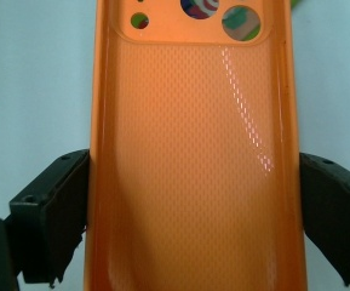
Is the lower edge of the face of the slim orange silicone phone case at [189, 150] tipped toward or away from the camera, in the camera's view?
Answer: toward the camera
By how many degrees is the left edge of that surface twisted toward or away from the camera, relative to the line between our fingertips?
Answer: 0 deg
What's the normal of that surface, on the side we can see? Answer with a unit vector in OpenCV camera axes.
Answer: [0.04, -0.17, -0.98]
